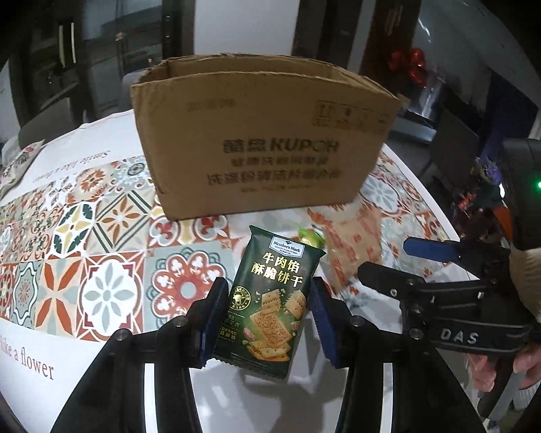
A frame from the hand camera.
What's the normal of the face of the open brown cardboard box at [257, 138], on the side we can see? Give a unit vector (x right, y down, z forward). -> [0.22, 0.78, -0.58]
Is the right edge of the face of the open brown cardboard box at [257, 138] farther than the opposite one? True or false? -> True
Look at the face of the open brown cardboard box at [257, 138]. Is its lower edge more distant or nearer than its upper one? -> More distant
